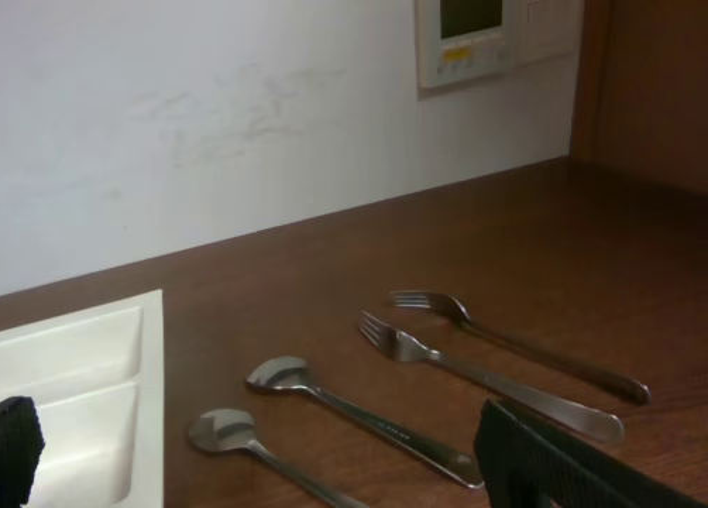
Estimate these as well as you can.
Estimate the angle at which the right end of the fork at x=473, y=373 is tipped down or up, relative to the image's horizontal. down by 22 degrees
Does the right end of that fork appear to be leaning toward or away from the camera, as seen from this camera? toward the camera
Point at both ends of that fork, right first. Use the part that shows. x=623, y=434 and x=357, y=327
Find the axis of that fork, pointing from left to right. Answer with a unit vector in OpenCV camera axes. (0.80, 0.22, -0.56)
